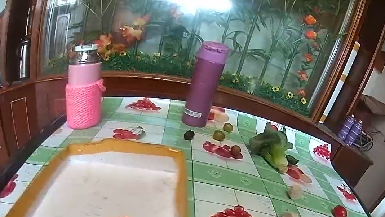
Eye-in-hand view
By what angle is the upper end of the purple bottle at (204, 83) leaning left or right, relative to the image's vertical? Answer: 17° right
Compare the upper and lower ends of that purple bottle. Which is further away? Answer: the lower end
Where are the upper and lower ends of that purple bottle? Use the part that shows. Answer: (217, 42) and (191, 126)
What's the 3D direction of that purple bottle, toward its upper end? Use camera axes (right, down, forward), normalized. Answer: (0.24, -0.93, -0.28)
